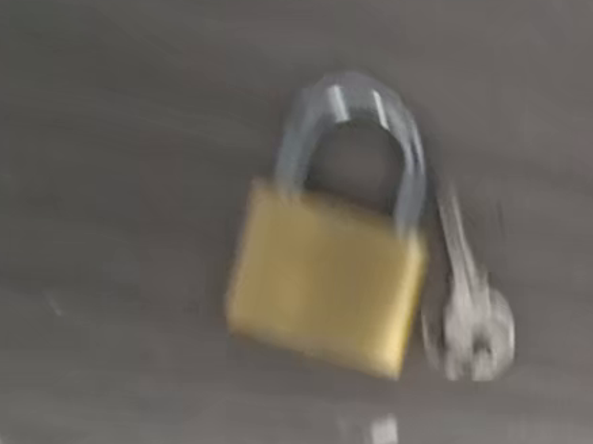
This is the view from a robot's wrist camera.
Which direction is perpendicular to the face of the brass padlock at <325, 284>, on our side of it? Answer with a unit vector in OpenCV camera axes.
x=-0.04, y=-0.14, z=-0.99
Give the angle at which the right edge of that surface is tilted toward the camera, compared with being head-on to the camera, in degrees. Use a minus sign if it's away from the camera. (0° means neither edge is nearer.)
1
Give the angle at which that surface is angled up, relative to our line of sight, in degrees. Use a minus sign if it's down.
5
